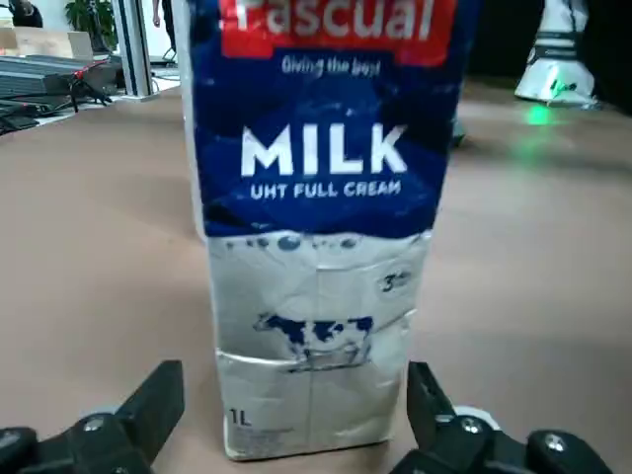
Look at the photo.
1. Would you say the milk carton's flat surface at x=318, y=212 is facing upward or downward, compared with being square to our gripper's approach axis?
Down
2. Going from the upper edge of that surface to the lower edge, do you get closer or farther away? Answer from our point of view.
Farther away
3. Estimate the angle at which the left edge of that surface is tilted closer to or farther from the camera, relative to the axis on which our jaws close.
9 deg closer
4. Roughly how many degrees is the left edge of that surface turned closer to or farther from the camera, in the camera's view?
9 deg closer
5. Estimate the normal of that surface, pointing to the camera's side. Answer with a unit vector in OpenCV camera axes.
[0.14, 0.44, -0.89]
